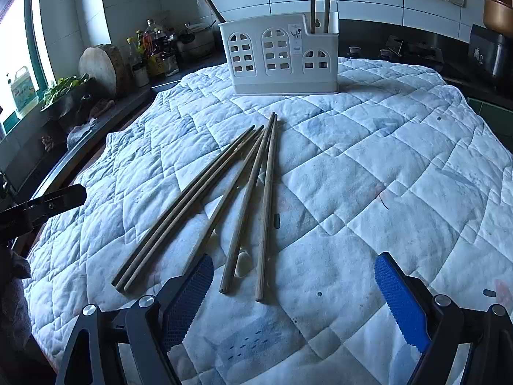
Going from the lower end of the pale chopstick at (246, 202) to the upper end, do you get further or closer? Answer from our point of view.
Further
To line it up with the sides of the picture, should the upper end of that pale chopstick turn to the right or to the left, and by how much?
Turn it left by 15°
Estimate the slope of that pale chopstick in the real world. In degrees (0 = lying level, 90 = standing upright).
0°
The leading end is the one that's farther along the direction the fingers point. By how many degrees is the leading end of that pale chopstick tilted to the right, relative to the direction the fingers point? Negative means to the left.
5
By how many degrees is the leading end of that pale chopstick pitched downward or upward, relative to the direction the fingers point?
Up by 33°
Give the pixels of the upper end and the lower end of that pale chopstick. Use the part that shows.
(273, 112) and (224, 293)
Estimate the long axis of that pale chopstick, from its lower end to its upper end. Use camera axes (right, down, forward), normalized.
[0.18, -0.73, 0.66]
